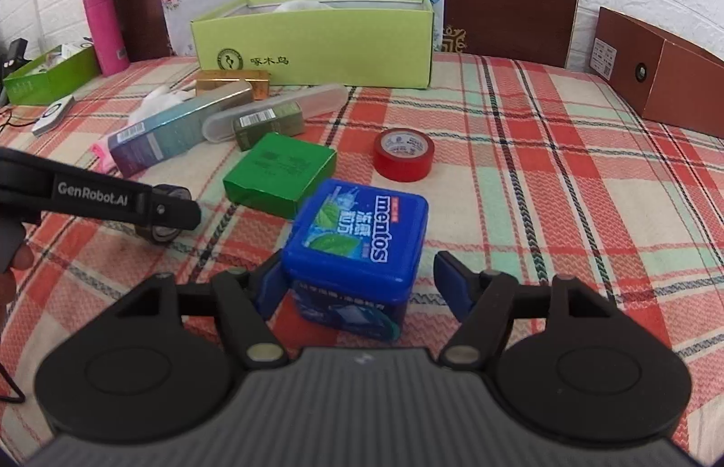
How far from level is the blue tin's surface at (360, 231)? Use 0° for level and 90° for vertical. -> 1°
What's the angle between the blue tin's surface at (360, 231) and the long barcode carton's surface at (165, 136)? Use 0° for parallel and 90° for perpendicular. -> 82°
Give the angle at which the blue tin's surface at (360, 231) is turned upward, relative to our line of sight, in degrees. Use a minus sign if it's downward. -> 40
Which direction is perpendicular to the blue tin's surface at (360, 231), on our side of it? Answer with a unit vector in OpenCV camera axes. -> (-0.01, -0.64, -0.77)
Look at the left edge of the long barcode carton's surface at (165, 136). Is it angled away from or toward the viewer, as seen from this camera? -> Toward
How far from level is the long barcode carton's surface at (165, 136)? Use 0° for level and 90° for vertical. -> 81°
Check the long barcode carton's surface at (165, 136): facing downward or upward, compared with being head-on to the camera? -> Down
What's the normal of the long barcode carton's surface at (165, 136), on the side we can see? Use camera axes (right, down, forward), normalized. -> (0.60, 0.70, -0.40)
